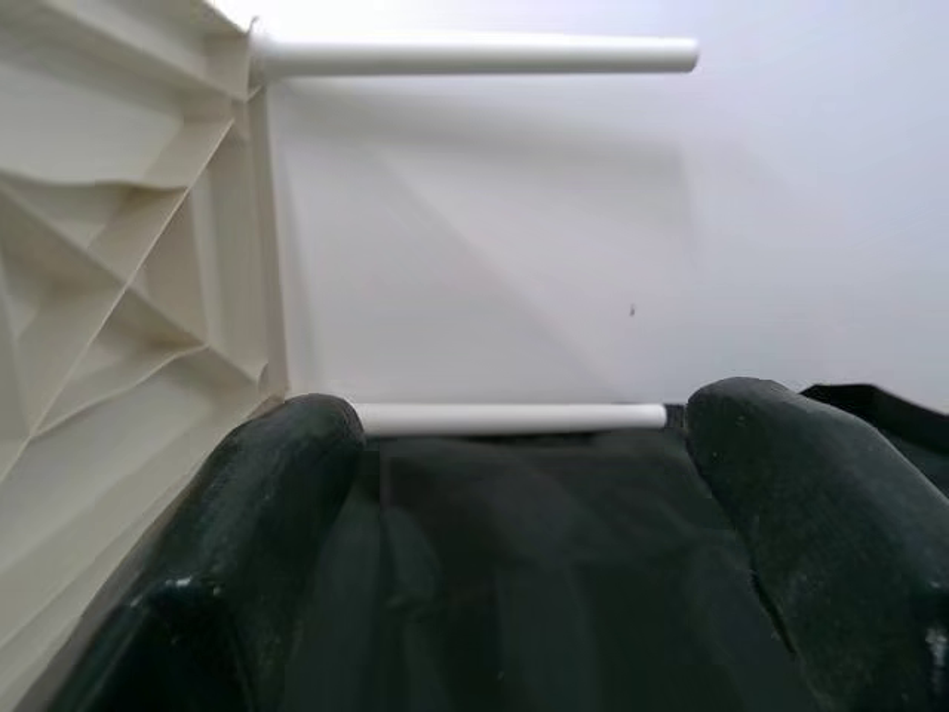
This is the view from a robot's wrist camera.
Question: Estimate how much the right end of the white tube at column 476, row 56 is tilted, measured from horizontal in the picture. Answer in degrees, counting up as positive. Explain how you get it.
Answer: Ends: right column 698, row 54; left column 255, row 60
Result: 1

